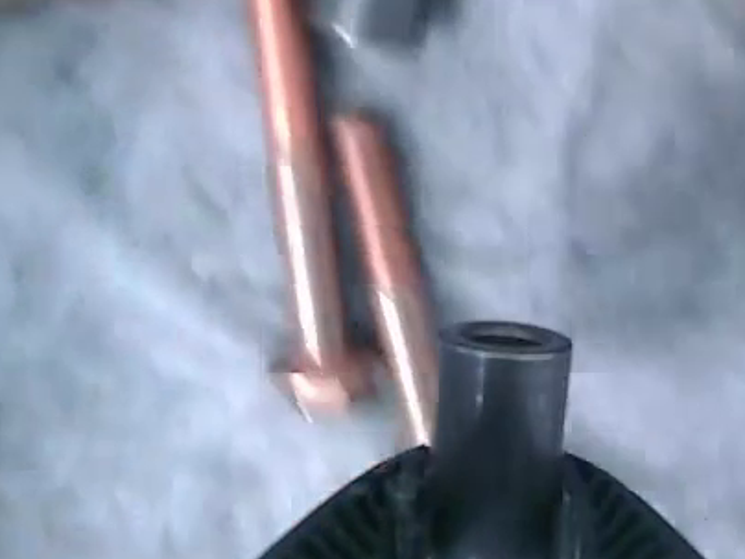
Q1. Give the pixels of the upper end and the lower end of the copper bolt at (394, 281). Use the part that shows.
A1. (357, 112) and (430, 443)

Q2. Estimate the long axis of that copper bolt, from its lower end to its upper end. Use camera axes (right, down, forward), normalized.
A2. x=-0.21, y=-0.96, z=-0.20

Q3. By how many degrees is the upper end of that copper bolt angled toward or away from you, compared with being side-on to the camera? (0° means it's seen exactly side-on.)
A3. 13 degrees toward me

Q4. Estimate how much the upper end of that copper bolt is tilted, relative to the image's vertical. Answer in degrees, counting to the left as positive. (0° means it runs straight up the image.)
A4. 13

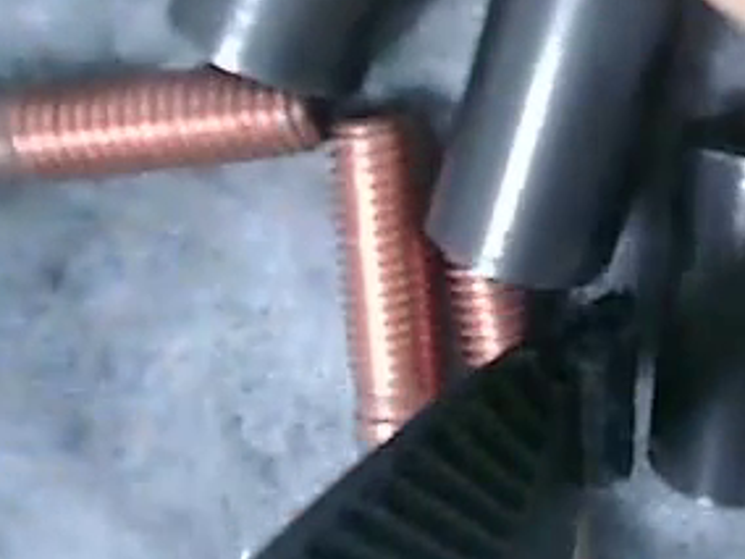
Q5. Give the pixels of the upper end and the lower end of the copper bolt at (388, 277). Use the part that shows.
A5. (376, 117) and (401, 440)

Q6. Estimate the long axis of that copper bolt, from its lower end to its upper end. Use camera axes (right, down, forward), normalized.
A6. x=-0.09, y=-0.97, z=-0.21

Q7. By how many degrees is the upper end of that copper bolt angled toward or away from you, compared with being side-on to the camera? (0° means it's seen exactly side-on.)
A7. 12 degrees toward me

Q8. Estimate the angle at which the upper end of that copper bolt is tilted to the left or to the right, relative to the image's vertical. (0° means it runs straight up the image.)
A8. 4 degrees to the left

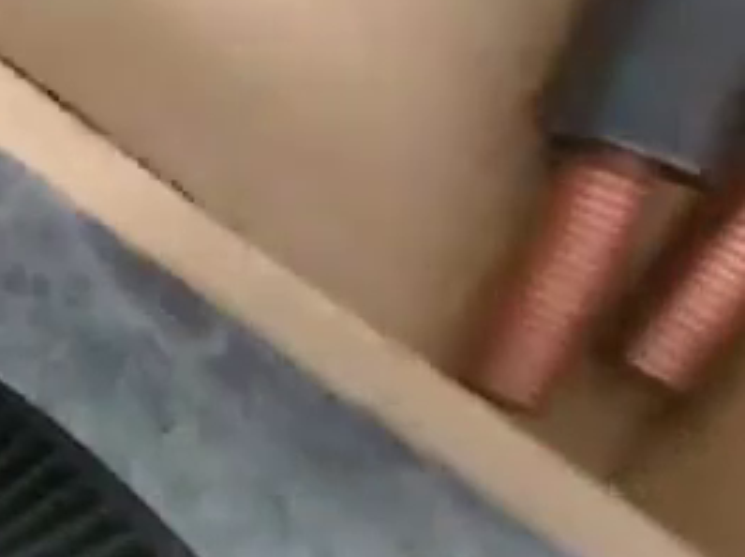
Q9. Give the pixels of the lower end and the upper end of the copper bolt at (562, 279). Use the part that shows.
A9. (505, 404) and (620, 151)

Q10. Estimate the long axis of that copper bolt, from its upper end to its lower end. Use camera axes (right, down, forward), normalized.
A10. x=-0.40, y=0.91, z=-0.10

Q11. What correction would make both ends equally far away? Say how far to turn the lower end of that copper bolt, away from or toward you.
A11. turn it 9 degrees away from me

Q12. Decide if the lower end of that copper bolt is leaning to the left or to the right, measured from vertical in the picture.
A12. to the left

